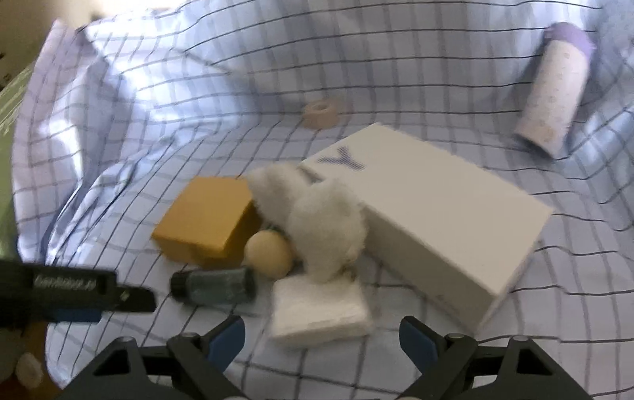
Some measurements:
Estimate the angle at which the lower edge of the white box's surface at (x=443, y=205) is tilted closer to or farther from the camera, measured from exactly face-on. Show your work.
Normal (right, down, forward): (-0.21, -0.74, -0.64)
Result: Closer to the camera by 48 degrees
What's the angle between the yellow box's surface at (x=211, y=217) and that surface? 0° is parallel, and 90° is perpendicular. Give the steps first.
Normal (right, down, forward): (-0.11, -0.72, -0.68)
Other normal: (-0.21, -0.74, -0.64)
Result: 6 degrees
